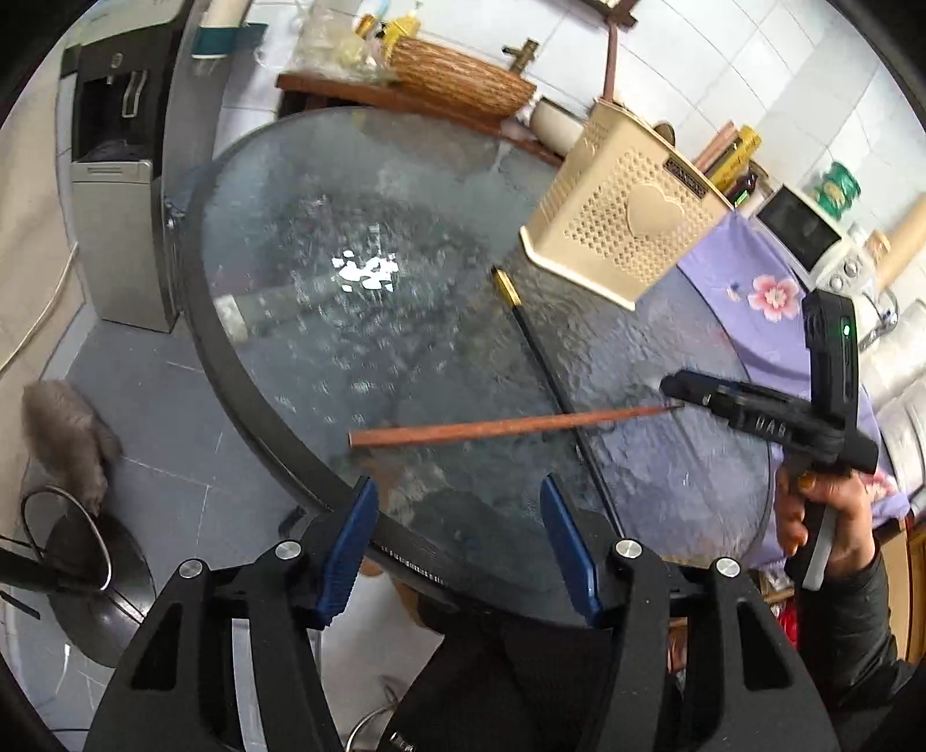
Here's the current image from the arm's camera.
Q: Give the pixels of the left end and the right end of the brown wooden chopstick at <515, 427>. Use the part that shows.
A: <348, 441> and <680, 406>
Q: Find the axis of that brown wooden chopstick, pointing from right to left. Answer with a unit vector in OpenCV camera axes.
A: x=-0.88, y=0.00, z=-0.48
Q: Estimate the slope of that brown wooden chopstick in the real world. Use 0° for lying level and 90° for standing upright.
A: 1°
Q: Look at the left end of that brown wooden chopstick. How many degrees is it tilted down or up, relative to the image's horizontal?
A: down by 6°
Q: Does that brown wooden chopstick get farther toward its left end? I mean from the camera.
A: no
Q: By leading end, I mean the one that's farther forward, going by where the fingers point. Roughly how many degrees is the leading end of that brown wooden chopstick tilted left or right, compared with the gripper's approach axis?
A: right by 63°
